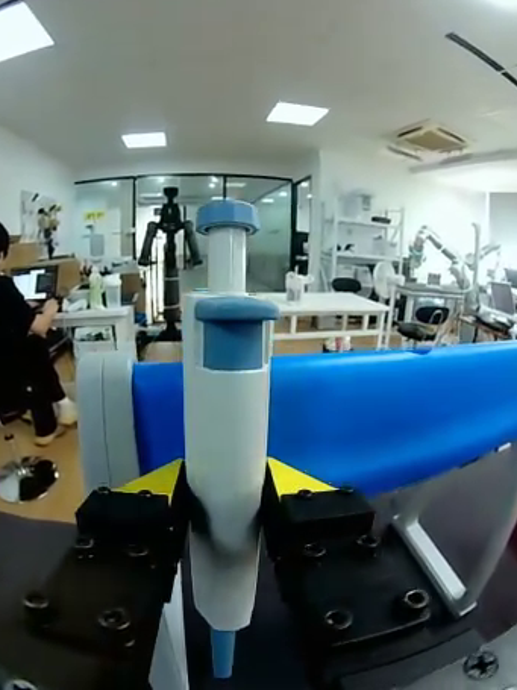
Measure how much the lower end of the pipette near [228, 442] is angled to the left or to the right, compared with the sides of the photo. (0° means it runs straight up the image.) 0°
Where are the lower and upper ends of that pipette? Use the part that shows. [228, 677] and [226, 200]
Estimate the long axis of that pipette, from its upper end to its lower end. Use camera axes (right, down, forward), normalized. (0.00, 1.00, 0.05)
